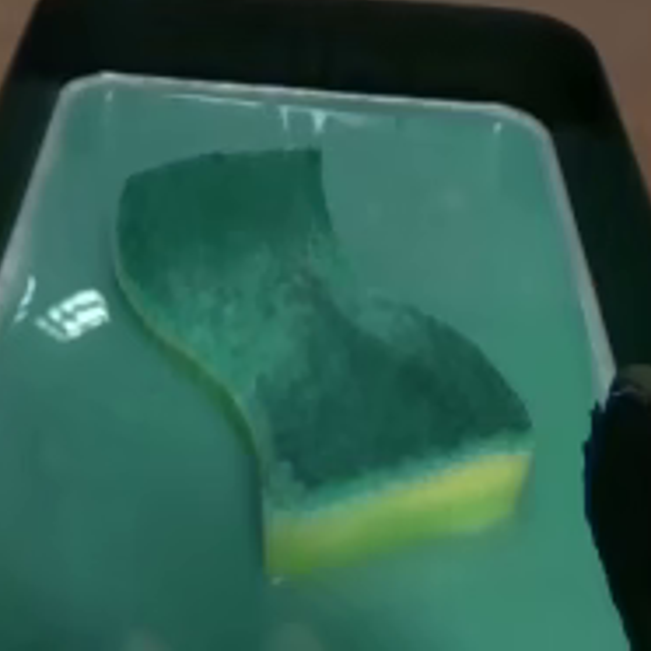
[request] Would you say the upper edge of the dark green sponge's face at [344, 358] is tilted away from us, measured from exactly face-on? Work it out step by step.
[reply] Normal (right, down, forward): [0.08, -0.66, -0.74]
Result: yes
